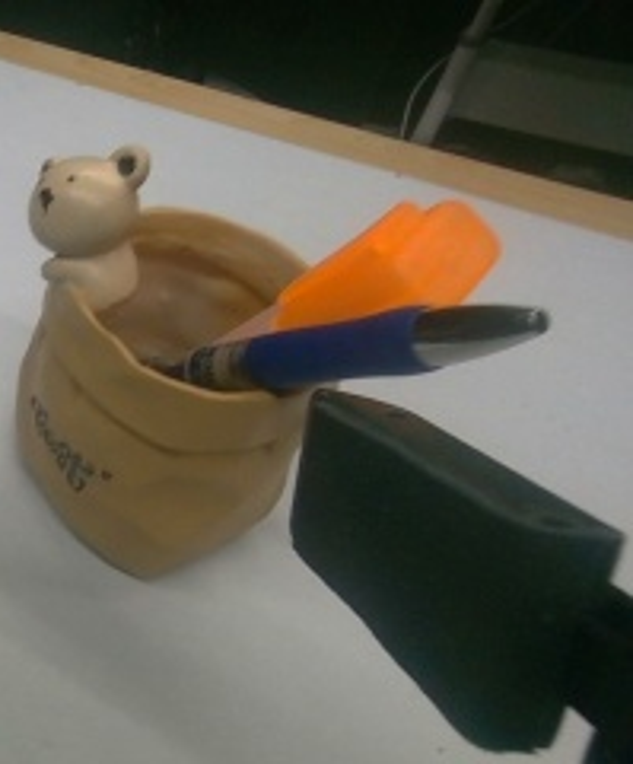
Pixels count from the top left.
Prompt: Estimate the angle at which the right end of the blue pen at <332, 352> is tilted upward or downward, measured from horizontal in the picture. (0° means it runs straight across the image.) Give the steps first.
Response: Ends: right <547, 323>; left <161, 376>
Result: Up by 8 degrees.

